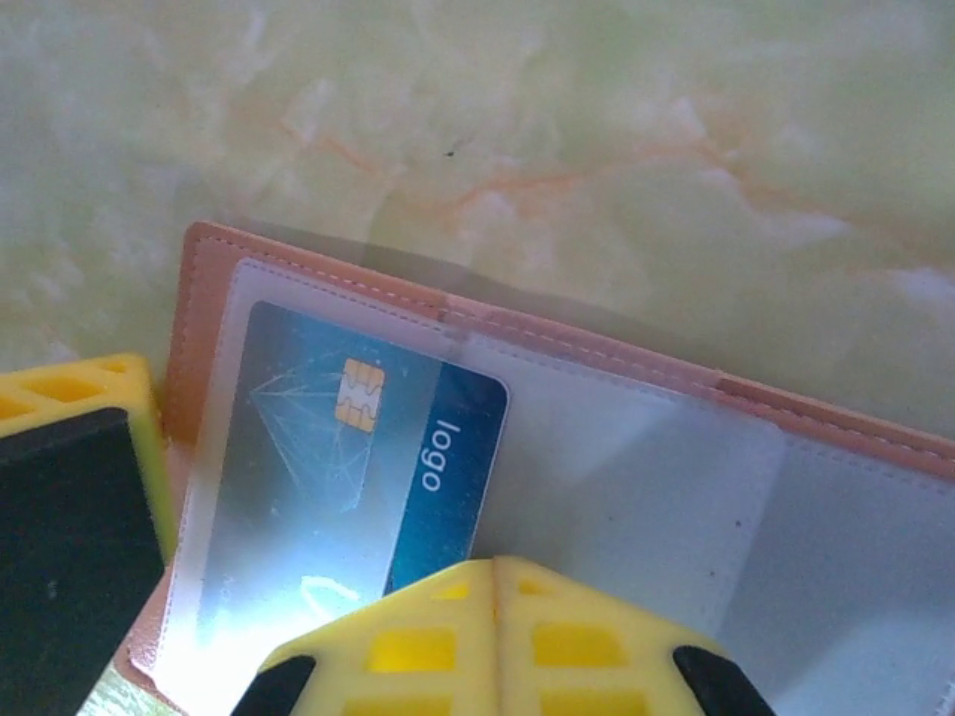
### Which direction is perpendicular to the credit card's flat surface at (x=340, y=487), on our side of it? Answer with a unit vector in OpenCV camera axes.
[-0.34, 0.10, -0.94]

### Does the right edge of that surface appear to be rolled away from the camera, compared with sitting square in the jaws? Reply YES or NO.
NO

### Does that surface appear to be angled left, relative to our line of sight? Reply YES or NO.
YES

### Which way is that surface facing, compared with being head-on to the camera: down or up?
Down.

